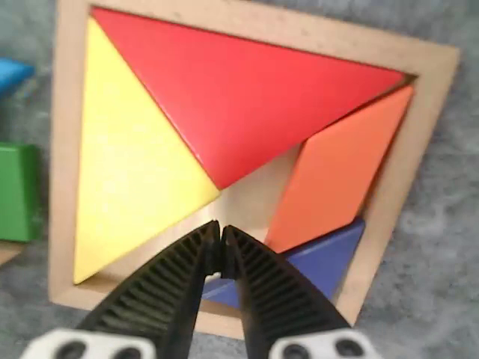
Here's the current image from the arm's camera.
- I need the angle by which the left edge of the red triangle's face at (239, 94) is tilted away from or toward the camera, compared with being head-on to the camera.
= away by 4°
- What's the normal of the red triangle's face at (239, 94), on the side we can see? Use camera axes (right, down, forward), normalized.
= (-0.07, 0.25, -0.97)
